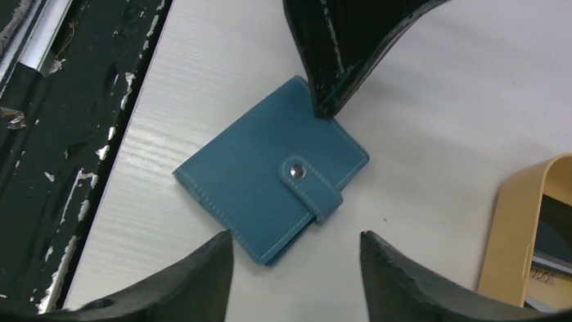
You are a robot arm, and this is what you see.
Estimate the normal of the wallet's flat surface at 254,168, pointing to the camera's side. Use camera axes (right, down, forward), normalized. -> (0.27, -0.34, -0.90)
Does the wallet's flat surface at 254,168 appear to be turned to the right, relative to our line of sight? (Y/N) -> Y
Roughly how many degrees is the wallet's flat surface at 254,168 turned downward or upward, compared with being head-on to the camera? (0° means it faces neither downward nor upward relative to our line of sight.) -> 19° upward
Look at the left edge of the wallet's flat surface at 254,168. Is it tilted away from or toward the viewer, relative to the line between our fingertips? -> Toward the viewer
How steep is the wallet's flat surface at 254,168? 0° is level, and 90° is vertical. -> 2°
